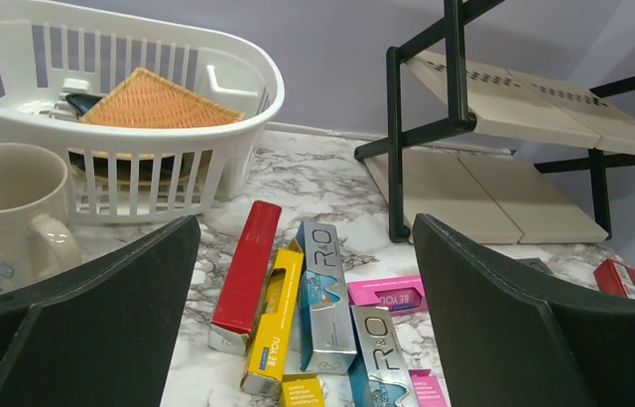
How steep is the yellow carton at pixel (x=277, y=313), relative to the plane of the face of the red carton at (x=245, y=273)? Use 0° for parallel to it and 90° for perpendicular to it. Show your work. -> Ends: upper (x=293, y=240); lower (x=260, y=395)
Axis, lower to upper (right, down, forward): (0.10, -0.61, 0.78)
Other normal: (0.27, -0.72, -0.64)
Result: 2 deg
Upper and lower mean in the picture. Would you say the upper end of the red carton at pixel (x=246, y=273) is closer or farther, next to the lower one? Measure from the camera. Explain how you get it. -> Ends: upper (x=267, y=202); lower (x=224, y=352)
Axis, lower to upper (right, down, forward): (0.09, -0.65, 0.76)
Result: Farther
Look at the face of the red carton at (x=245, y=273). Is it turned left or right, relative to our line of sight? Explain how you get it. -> Normal (right, down, forward): (0.27, -0.72, -0.64)
Result: Right
